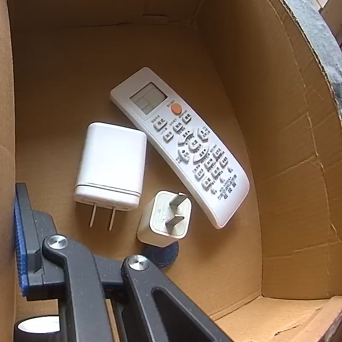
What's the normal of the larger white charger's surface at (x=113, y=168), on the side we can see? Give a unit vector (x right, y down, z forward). (0.43, -0.27, -0.86)
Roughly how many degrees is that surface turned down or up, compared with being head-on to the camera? 17 degrees up
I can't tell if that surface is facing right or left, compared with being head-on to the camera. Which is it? right
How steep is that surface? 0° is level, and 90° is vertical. 4 degrees
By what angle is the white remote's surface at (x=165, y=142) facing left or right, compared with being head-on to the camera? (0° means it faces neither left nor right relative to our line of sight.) 21 degrees right
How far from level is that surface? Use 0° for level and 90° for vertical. 9 degrees
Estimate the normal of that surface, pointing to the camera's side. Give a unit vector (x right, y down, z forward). (0.36, -0.33, -0.88)
